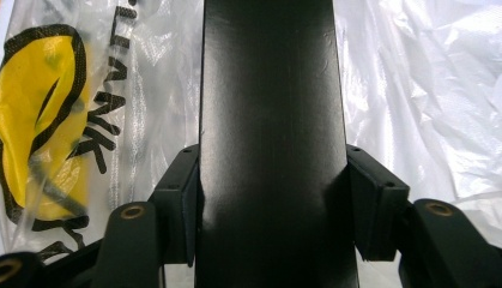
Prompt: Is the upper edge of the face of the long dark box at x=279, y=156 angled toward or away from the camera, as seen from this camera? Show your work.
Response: Normal (right, down, forward): (0.03, -0.24, -0.97)
Result: Away

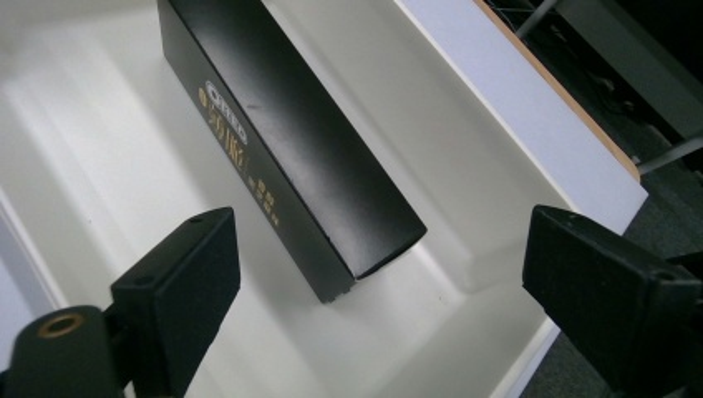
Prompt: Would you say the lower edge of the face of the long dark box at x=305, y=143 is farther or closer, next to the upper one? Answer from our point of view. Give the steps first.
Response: Normal (right, down, forward): (0.33, -0.39, -0.86)
Result: Closer

